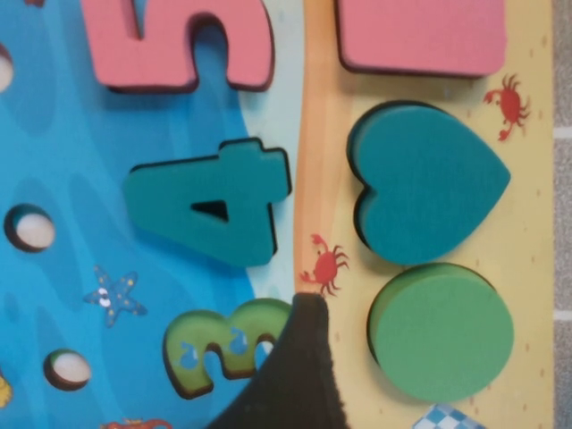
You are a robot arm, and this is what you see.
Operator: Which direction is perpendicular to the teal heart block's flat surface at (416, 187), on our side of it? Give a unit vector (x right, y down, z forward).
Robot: (-0.03, 0.25, -0.97)
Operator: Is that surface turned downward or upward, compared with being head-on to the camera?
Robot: down
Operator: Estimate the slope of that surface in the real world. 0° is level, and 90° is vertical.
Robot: 1°
